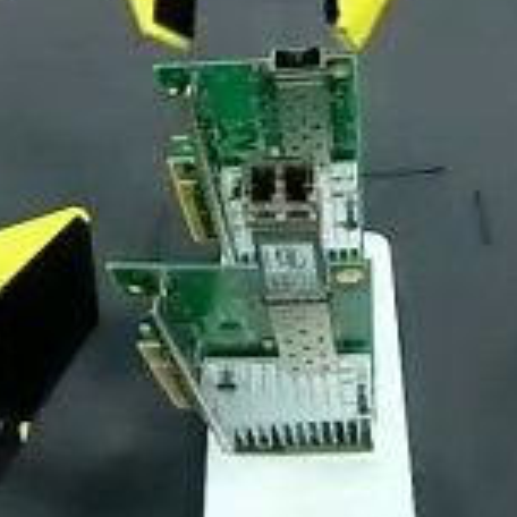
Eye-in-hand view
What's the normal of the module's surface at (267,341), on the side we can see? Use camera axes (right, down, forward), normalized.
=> (-0.03, 0.78, -0.63)
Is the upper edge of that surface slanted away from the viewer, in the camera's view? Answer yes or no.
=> No
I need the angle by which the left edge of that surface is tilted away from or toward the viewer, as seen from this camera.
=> Away from the viewer by 2 degrees
